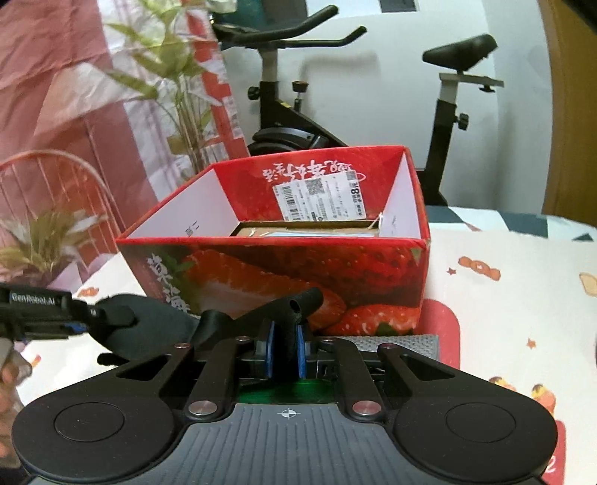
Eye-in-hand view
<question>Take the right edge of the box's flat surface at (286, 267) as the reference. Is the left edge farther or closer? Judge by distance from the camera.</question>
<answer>Farther</answer>
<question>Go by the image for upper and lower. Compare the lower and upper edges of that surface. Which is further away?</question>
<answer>Lower</answer>
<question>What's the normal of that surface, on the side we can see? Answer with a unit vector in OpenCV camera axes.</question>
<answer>x=-0.29, y=0.55, z=-0.78</answer>
